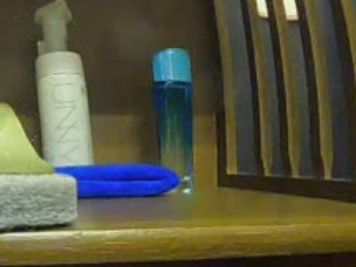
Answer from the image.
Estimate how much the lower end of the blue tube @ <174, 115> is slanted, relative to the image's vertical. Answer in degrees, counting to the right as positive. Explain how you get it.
Ends: lower <176, 183>; upper <169, 48>
Result: 3
